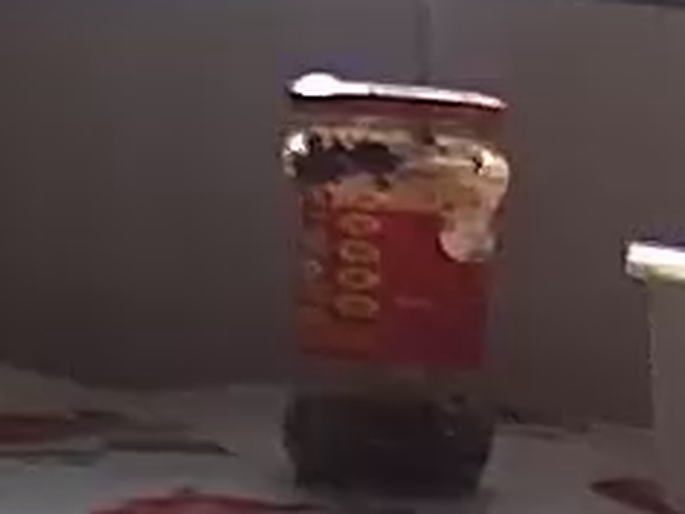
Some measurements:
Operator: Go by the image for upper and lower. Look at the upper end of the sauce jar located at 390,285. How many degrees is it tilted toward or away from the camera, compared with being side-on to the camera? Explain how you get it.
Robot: Ends: upper 392,79; lower 385,494
Axis, lower to upper (right, down, forward): x=0.03, y=-1.00, z=-0.08
Result: Toward the camera by 6 degrees
